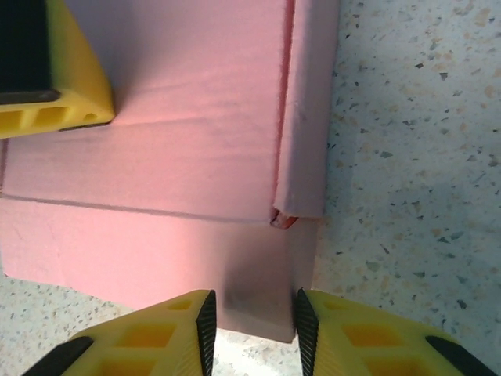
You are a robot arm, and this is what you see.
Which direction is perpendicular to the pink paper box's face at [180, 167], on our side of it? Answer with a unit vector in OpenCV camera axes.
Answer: x=-0.44, y=-0.07, z=-0.90
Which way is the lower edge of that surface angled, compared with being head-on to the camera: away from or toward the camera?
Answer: Toward
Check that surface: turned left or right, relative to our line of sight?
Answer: Left
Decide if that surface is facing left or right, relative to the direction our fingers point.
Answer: Left
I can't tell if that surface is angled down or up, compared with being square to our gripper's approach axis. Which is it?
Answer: Up
